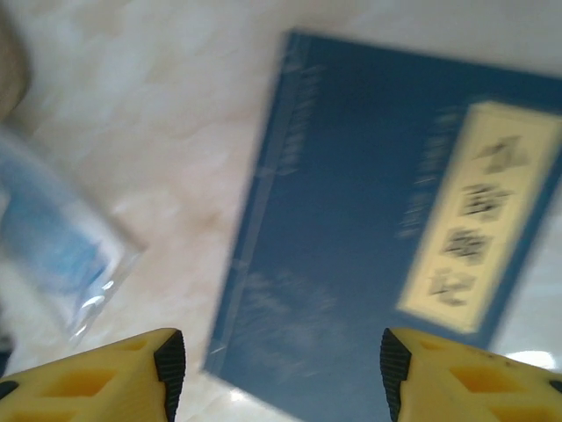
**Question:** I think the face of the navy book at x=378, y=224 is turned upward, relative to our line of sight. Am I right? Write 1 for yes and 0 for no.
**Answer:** 0

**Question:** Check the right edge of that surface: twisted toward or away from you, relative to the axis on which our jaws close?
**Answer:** Toward me

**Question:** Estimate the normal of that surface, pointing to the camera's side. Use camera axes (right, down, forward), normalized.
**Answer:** (-0.33, 0.12, -0.94)

